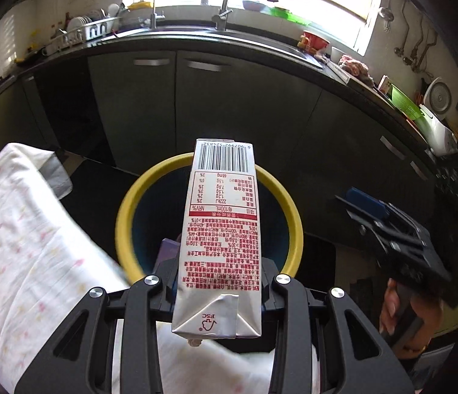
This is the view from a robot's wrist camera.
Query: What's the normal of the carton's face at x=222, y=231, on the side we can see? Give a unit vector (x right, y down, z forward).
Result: x=0.14, y=-0.51, z=-0.85
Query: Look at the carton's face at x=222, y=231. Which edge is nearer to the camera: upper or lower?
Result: Lower
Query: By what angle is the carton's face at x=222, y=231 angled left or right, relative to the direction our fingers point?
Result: 5 degrees right
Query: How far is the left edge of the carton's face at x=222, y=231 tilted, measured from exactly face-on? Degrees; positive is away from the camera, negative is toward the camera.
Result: -7
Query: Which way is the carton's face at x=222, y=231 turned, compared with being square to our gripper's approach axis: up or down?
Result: Up
